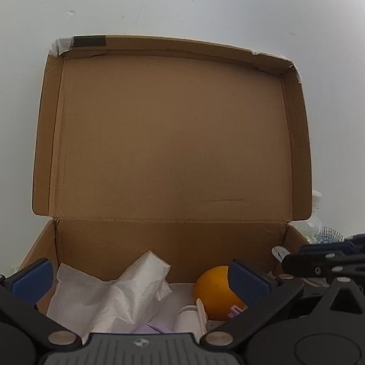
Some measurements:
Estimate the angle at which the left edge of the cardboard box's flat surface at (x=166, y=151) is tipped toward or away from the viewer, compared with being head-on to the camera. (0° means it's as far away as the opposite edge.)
toward the viewer by 6 degrees
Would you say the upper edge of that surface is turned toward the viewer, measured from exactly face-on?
no
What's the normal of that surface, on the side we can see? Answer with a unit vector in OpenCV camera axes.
[0.17, -0.09, -0.98]
